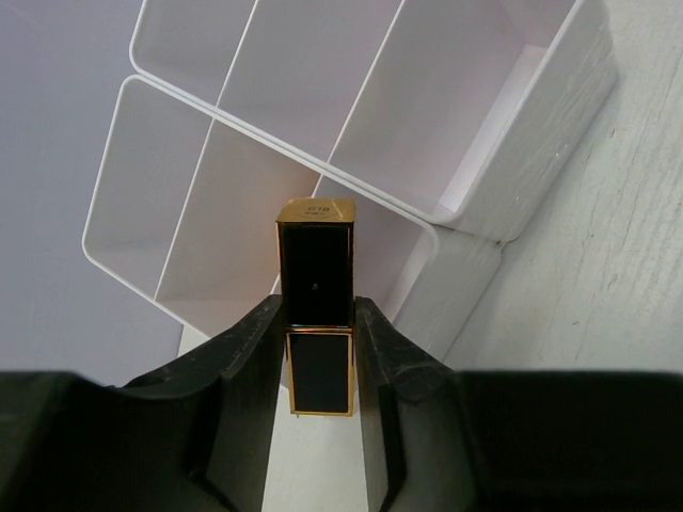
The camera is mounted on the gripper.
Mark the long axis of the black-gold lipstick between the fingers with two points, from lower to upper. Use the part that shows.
(325, 416) and (311, 199)
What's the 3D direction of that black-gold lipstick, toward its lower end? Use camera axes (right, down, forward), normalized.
(0.04, 0.94, 0.35)
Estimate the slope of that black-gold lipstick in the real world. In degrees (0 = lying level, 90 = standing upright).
20°
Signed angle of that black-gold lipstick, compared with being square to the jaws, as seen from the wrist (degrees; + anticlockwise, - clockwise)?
3
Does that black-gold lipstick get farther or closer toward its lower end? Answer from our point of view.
Farther
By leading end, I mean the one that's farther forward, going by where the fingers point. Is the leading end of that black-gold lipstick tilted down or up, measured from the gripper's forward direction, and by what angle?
Up by 60°
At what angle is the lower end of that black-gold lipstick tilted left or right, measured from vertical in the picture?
Right by 4°
